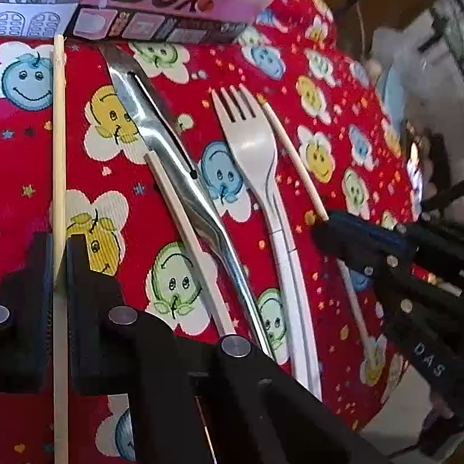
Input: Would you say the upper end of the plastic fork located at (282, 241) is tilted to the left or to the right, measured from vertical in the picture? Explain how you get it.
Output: Ends: upper (228, 84); lower (308, 402)
Result: to the left
